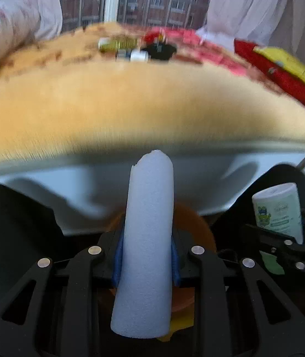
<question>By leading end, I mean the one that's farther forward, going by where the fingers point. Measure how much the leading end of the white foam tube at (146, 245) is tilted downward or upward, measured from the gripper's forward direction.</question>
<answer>40 deg up</answer>
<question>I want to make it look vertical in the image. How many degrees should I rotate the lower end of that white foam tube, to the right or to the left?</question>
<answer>turn it 4 deg right</answer>
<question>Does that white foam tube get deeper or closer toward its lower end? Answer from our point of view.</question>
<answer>closer</answer>
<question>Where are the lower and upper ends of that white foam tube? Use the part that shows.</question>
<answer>(139, 338) and (152, 150)</answer>
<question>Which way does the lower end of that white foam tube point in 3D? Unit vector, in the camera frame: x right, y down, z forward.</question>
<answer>[-0.05, 0.82, -0.57]</answer>
